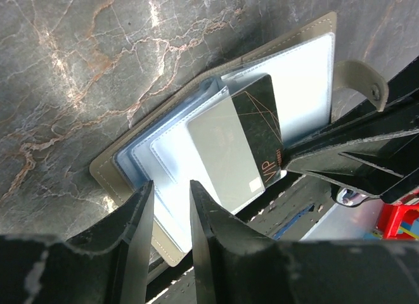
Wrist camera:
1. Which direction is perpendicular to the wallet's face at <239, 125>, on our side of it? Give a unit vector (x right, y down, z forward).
(0.50, 0.47, -0.73)
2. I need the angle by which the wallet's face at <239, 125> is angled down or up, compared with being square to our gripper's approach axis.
20 deg up
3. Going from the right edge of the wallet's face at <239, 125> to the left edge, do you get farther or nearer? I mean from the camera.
Nearer
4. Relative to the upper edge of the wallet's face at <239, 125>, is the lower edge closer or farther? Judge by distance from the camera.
Farther
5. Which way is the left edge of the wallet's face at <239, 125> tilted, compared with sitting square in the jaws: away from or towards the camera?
Towards the camera
